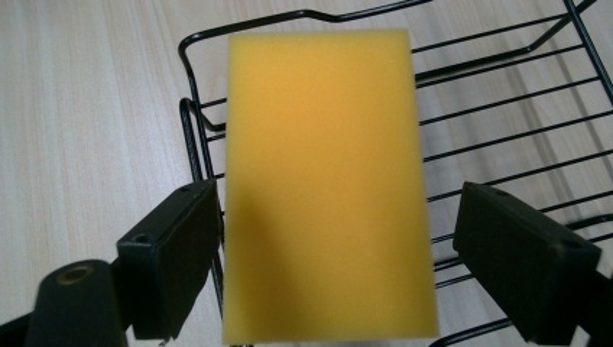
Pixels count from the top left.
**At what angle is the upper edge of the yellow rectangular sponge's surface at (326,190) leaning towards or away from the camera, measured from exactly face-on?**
Away by 9°

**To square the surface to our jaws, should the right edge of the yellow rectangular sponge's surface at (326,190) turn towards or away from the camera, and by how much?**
Turn it away from the camera by 2°

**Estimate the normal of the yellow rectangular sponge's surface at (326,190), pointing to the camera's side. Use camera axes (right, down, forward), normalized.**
(-0.02, -0.20, -0.98)

